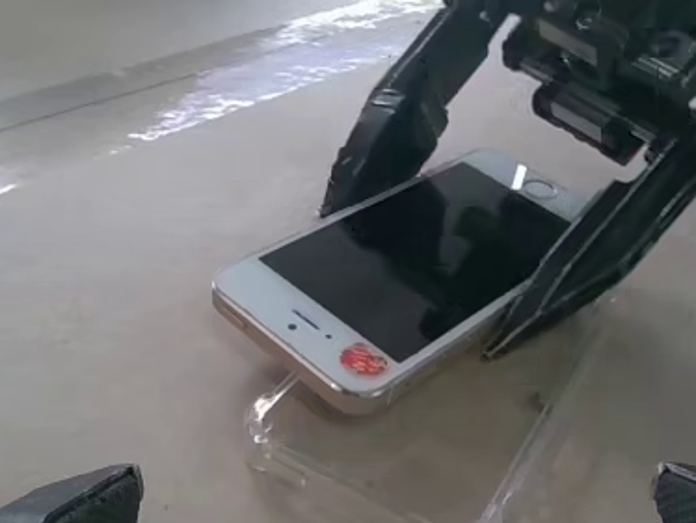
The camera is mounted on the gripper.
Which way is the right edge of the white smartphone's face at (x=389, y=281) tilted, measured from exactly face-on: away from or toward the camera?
Away

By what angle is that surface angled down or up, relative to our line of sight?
52 deg up

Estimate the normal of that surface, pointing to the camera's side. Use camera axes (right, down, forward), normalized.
[0.09, -0.80, -0.59]

